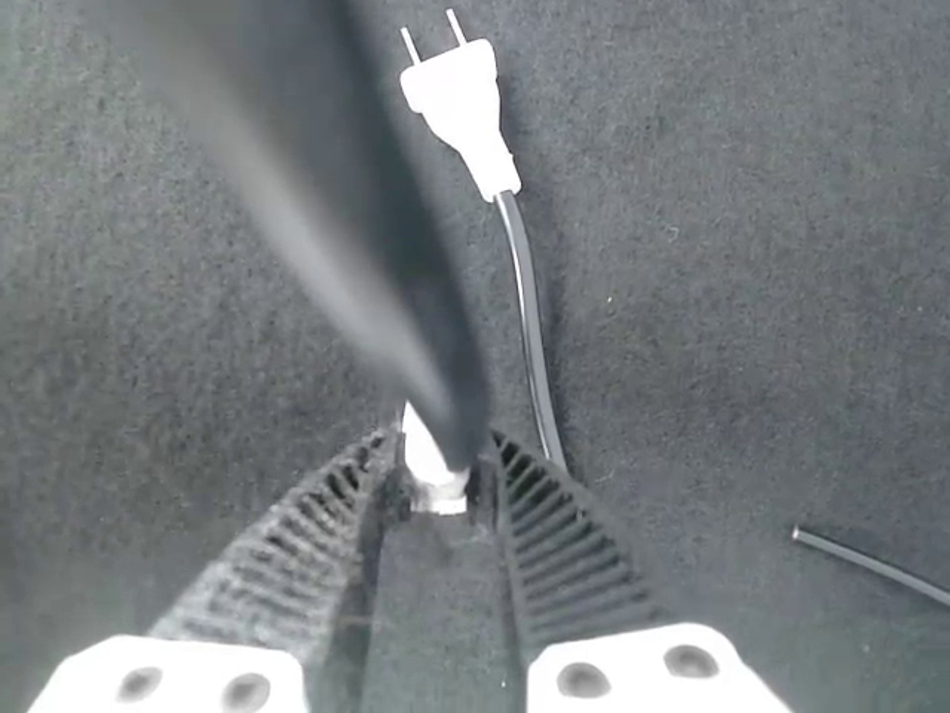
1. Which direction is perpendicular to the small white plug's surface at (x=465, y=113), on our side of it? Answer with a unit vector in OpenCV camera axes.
[-0.06, 0.02, -1.00]
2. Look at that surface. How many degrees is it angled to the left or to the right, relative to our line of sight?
4° to the left.
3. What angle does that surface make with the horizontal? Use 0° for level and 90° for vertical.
1°.
